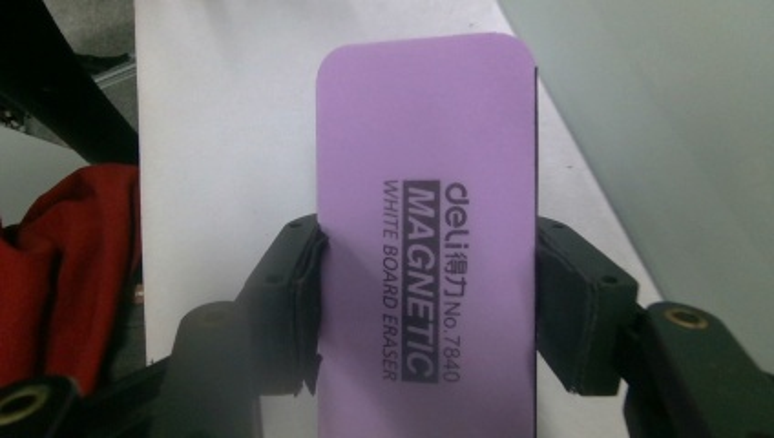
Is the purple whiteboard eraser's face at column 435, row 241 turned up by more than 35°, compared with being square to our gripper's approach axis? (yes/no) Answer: no
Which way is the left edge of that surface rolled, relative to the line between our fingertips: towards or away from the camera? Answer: away
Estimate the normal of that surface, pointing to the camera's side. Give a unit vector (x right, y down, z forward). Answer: (-0.19, -0.01, -0.98)
